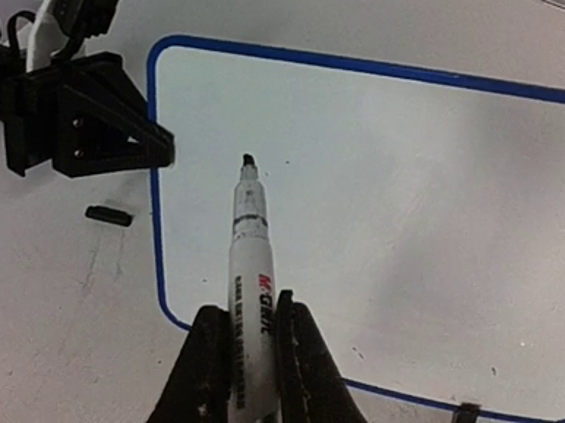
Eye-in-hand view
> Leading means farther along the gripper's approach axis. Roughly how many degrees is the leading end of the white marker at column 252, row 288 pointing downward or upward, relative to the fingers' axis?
4° downward.
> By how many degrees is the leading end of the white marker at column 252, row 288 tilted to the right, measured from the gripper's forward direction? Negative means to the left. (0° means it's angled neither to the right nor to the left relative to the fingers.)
-2
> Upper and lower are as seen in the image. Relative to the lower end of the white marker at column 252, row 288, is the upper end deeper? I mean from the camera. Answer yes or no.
Yes.
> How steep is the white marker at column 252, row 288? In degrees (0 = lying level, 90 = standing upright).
23°.
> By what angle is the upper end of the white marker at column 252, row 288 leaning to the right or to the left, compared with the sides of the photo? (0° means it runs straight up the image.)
3° to the left.
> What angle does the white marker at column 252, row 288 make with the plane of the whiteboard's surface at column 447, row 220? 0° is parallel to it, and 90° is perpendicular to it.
60°.
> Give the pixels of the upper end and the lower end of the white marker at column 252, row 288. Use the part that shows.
column 246, row 155 and column 259, row 422
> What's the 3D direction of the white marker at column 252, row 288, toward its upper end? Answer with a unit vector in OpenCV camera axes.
[-0.08, -0.62, 0.78]
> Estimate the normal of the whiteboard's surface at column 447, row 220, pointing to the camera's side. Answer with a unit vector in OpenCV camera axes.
[-0.41, 0.46, -0.79]
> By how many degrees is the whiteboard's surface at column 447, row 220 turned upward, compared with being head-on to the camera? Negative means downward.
-29
